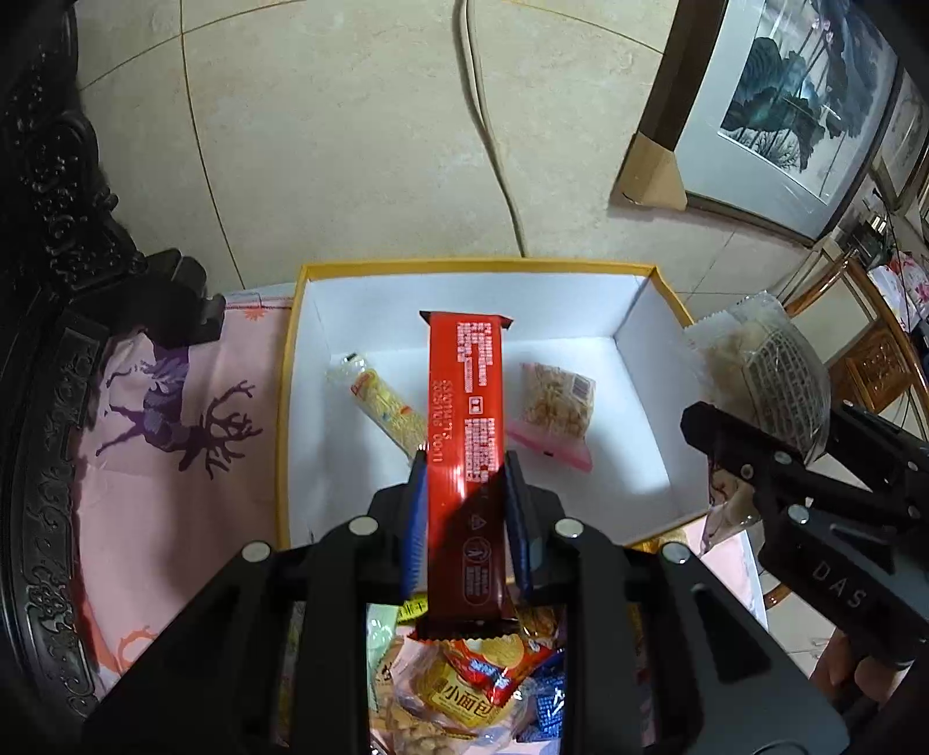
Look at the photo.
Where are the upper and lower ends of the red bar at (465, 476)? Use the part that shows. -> (464, 311) and (466, 639)
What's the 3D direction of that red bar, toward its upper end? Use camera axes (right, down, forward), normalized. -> x=-0.01, y=-0.96, z=0.28
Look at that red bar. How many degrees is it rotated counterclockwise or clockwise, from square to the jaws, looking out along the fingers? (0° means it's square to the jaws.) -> Counterclockwise by 1°.
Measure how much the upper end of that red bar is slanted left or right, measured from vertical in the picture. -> 0°.
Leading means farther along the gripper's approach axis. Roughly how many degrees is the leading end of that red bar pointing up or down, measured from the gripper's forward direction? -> Up by 58°.
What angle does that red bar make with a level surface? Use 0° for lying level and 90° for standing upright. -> 17°.
